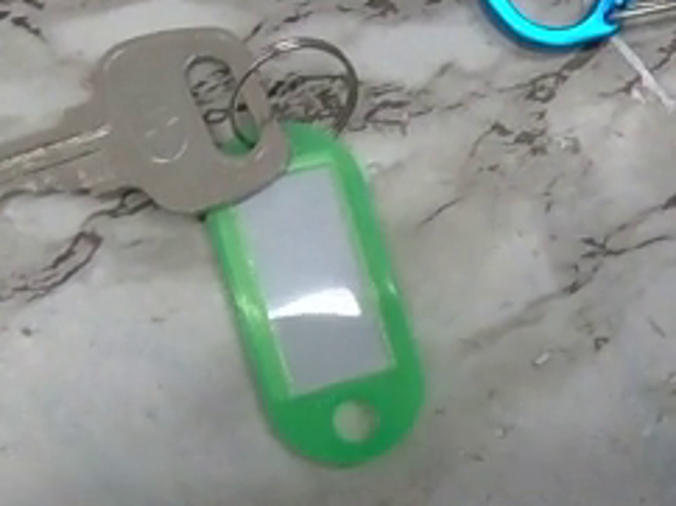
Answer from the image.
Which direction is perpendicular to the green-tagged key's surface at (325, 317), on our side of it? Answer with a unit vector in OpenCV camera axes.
(0.17, -0.08, -0.98)
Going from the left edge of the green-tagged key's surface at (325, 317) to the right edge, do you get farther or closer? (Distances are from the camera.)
farther
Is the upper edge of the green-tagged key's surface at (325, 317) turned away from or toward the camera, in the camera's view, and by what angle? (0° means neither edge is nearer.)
2° away
